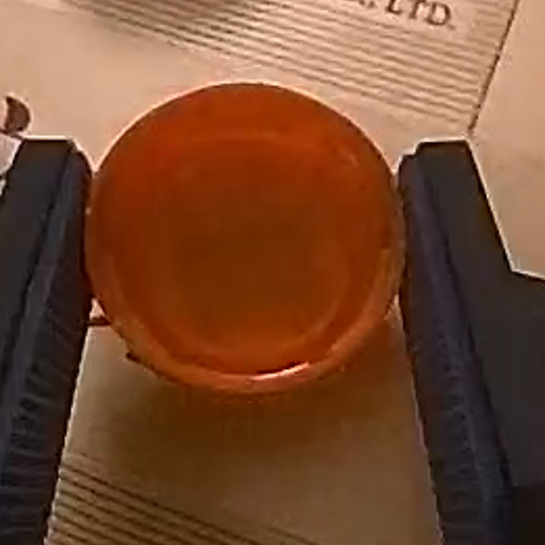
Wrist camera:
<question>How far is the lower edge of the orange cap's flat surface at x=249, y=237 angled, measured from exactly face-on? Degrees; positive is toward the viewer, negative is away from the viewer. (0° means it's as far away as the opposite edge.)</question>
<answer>-3</answer>
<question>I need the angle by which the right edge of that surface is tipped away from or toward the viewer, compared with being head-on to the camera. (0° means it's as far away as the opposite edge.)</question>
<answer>1 degree away from the viewer</answer>
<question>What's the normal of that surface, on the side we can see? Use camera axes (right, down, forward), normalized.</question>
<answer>(0.03, 0.08, -1.00)</answer>
